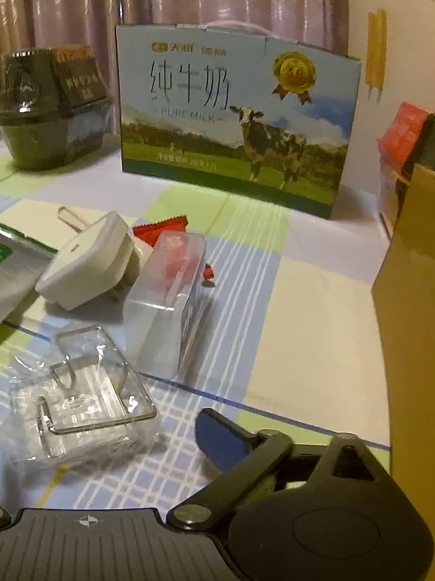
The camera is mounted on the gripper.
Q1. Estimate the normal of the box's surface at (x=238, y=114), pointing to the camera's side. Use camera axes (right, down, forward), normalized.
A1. [-0.21, 0.59, -0.78]

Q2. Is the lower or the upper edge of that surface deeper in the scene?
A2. lower

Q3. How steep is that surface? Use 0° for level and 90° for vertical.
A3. 90 deg

